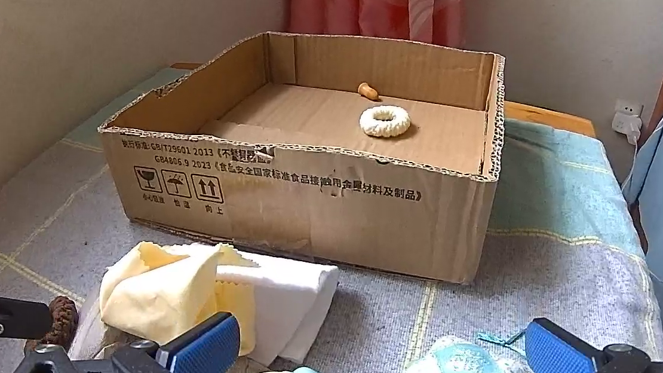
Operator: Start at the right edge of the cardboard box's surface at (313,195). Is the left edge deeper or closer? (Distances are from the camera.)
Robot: deeper
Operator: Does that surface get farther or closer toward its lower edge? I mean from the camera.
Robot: farther
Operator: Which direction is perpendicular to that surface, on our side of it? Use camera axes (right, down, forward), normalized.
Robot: x=-0.31, y=0.54, z=-0.79
